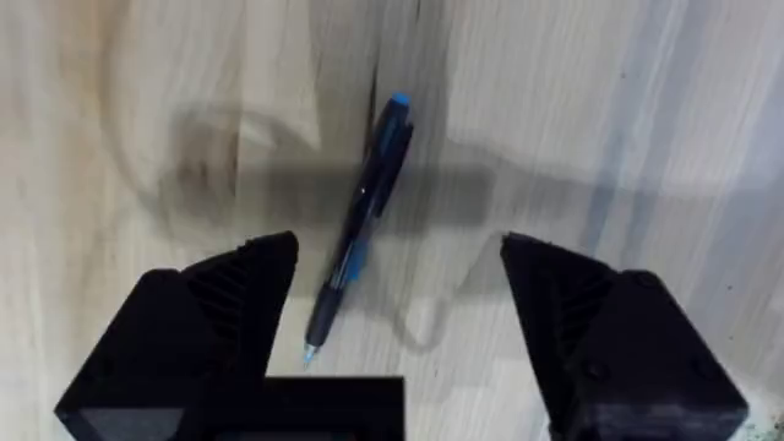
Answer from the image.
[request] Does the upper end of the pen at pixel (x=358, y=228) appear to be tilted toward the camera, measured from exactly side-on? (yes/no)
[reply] yes
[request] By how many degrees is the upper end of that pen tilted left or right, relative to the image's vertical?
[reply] right by 21°
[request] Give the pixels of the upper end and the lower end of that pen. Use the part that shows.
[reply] (x=409, y=96) and (x=304, y=366)
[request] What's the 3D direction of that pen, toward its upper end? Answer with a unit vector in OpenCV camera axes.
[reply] x=0.36, y=-0.88, z=-0.29
